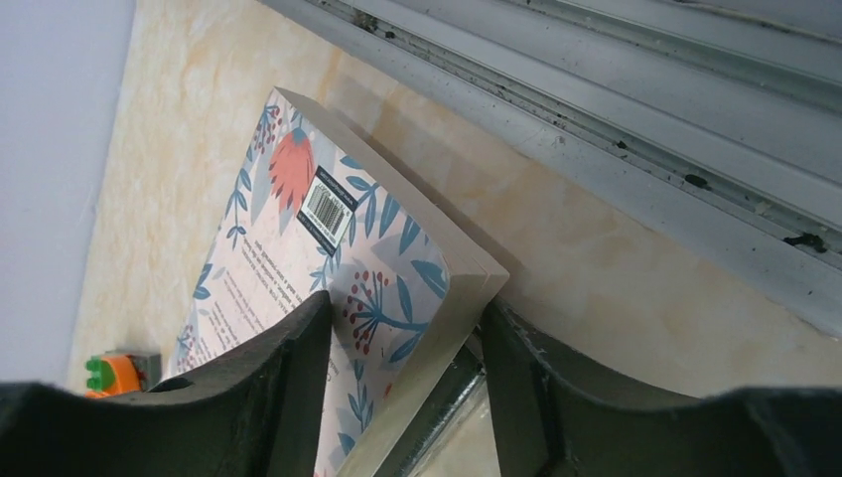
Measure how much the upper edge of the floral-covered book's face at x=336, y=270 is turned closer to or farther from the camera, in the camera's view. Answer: Farther from the camera by 4 degrees.
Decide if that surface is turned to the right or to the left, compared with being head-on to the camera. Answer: To the left.
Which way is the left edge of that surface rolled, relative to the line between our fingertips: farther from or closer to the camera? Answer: Farther from the camera.
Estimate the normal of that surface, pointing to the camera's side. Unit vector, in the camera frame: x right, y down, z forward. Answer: [-0.60, -0.10, -0.79]
